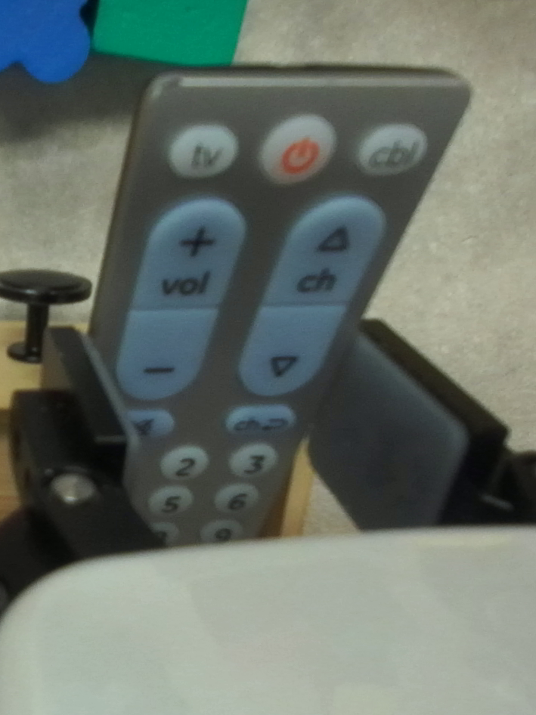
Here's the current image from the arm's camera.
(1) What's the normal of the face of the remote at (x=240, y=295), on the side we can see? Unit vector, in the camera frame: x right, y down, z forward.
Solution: (0.35, 0.62, -0.70)
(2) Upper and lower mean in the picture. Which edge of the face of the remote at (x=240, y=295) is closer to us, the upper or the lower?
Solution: upper
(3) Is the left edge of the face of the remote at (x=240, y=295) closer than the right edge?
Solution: yes
